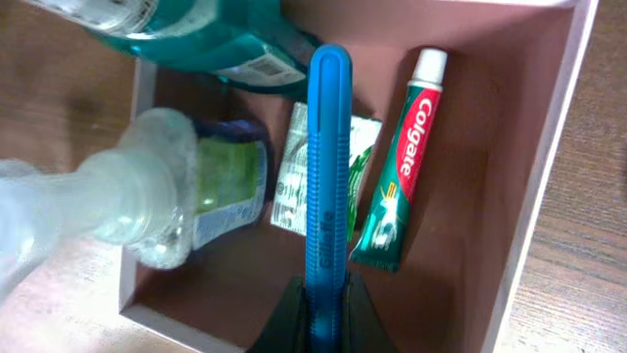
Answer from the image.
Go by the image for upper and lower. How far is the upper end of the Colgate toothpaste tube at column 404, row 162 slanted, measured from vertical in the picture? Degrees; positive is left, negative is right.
-16
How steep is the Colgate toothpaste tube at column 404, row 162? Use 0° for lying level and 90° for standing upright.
1 degree
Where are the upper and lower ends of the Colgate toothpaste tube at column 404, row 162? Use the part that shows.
column 436, row 48 and column 373, row 267
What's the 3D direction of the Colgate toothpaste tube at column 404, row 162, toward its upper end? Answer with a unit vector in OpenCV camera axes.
[0.24, -0.96, -0.13]
